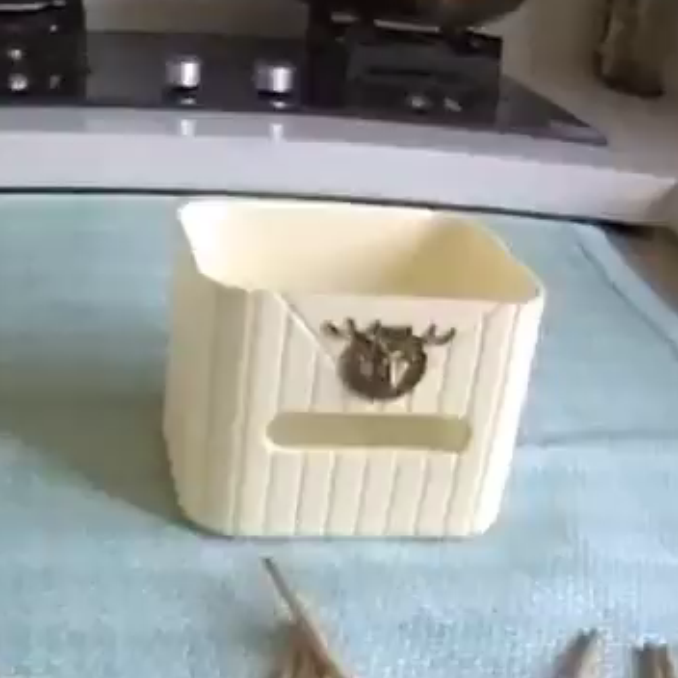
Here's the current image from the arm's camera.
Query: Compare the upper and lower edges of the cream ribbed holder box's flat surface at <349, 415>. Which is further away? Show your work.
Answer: Normal (right, down, forward): (0.22, 0.41, -0.88)
Result: Lower.
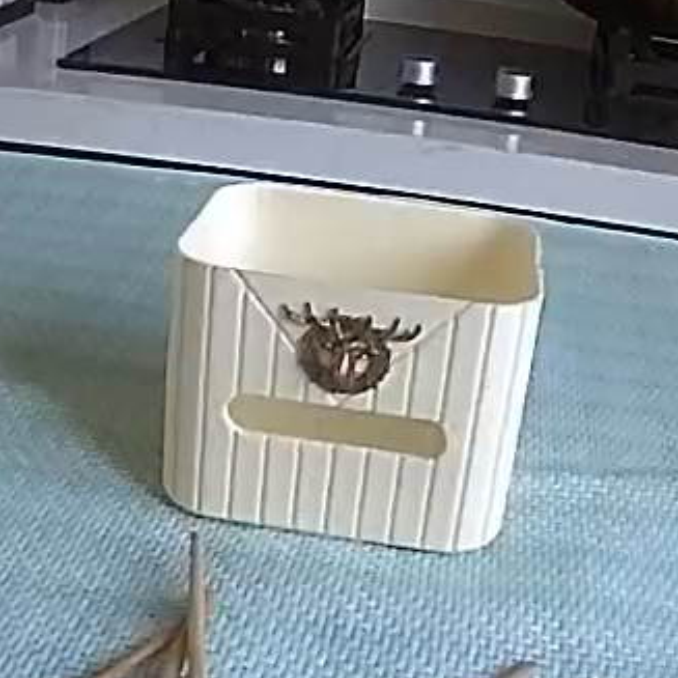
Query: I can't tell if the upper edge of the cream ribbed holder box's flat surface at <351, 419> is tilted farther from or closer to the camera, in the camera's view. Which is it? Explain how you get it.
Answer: Normal (right, down, forward): (-0.13, 0.40, -0.91)
Result: Closer.
